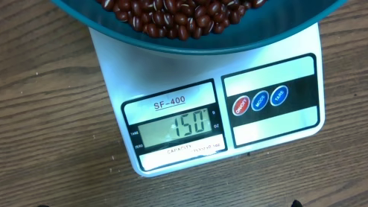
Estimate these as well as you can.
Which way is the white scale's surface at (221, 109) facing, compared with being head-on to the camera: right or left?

Right.

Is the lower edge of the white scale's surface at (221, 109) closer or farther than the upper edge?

Farther.

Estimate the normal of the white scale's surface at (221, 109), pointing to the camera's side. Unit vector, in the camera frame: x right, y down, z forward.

[0.09, 0.17, -0.98]

